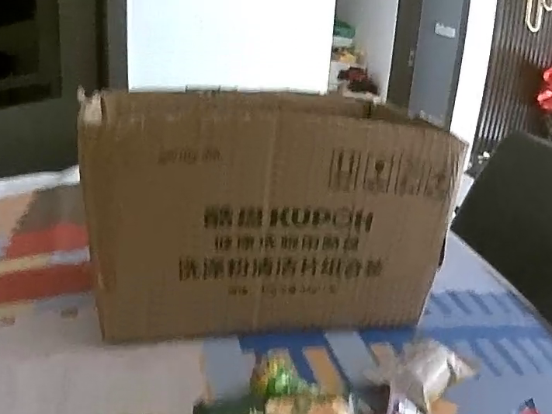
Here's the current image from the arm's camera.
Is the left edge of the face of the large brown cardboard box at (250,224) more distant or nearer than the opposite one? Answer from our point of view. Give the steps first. Normal (right, down, forward): (0.22, 0.37, -0.90)
Result: Nearer.
